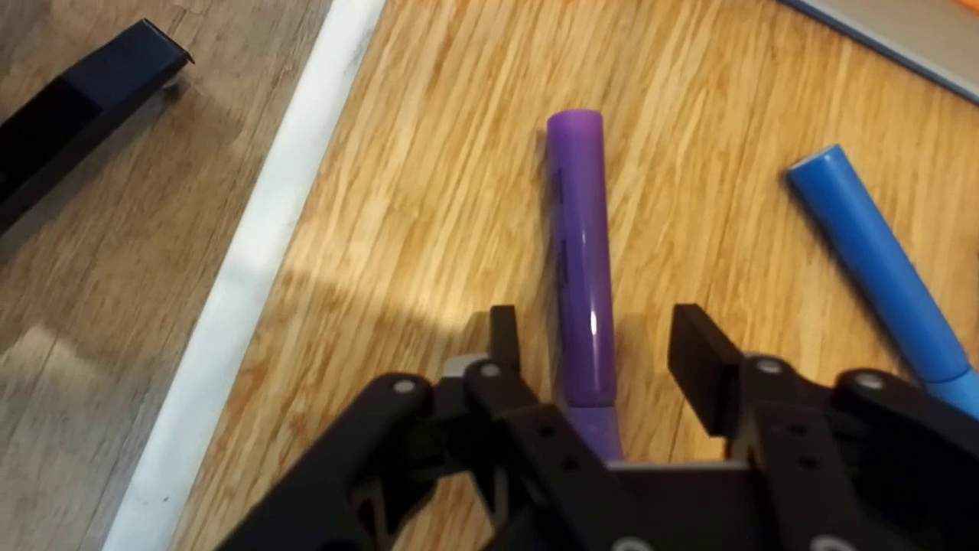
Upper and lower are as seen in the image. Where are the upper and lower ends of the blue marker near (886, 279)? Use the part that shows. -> (811, 155) and (972, 421)
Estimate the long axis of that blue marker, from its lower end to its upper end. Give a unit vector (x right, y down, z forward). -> x=-0.53, y=-0.85, z=-0.02
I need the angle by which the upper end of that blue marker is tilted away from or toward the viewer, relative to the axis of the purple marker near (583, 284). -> 21 degrees toward the viewer
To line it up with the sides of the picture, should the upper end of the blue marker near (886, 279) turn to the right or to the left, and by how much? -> turn it 31 degrees to the right
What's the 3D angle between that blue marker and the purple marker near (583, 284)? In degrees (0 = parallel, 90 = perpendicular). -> 31 degrees
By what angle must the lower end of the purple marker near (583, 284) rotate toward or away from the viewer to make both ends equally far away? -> turn it 2 degrees away from the viewer
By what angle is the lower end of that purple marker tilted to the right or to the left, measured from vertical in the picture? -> 2 degrees to the right
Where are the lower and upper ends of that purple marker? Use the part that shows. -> (589, 460) and (577, 109)
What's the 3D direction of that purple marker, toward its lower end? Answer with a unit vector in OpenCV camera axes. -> x=0.03, y=1.00, z=-0.06
